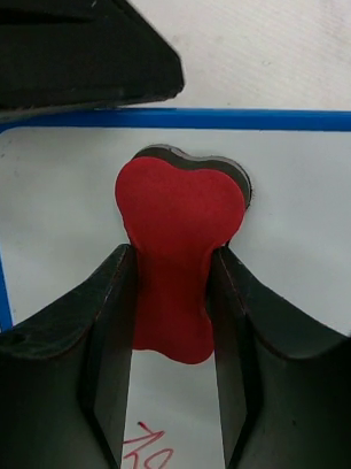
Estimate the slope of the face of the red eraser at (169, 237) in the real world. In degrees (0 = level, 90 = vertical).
24 degrees.
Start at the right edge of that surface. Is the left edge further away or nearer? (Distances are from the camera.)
Further away.
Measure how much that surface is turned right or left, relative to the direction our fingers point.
12 degrees left.
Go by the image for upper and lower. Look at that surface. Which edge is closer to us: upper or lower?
Upper.
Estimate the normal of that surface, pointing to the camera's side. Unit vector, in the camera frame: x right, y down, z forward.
(-0.16, 0.30, -0.94)
